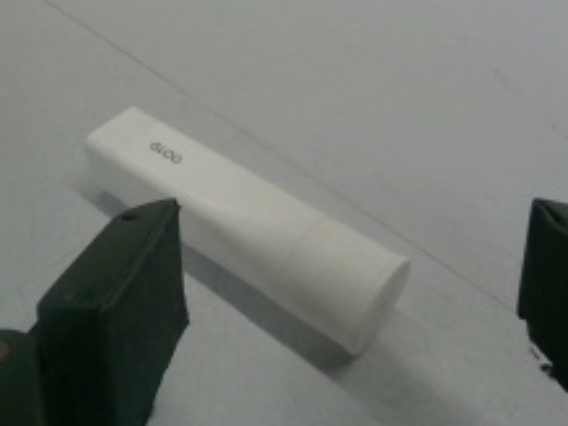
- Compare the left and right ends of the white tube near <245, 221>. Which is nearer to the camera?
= Right
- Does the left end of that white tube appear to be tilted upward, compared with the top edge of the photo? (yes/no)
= Yes
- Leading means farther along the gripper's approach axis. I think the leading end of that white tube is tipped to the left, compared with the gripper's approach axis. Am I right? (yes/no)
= Yes
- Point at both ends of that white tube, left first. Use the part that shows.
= <97, 123> and <387, 315>
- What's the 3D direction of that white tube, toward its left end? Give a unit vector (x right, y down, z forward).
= (-0.77, -0.48, 0.42)
